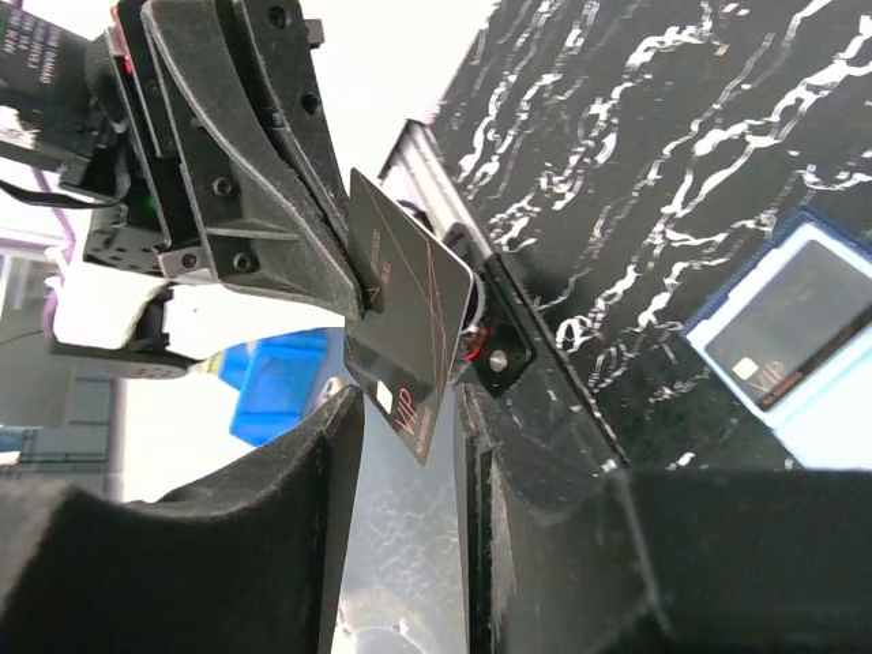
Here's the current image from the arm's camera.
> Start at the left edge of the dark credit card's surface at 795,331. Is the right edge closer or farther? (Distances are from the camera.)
closer
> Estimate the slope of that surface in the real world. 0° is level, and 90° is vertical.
1°
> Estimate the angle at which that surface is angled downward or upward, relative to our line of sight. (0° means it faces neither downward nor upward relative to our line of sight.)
9° up
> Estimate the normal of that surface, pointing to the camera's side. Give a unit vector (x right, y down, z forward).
(-0.83, -0.15, -0.54)
